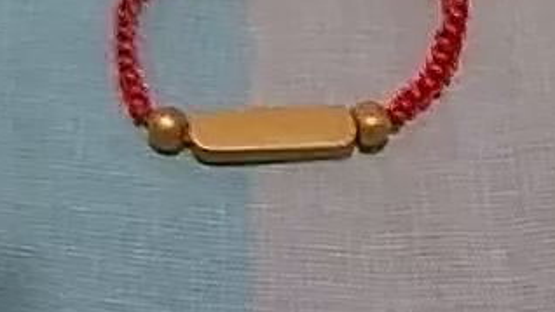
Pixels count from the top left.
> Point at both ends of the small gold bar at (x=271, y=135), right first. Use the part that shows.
(x=354, y=130) and (x=188, y=139)
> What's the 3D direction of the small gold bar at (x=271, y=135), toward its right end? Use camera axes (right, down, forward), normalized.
x=1.00, y=-0.06, z=0.00
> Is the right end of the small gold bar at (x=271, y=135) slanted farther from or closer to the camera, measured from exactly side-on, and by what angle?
0°.
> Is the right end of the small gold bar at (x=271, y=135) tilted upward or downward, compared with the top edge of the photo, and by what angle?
Upward by 3°.
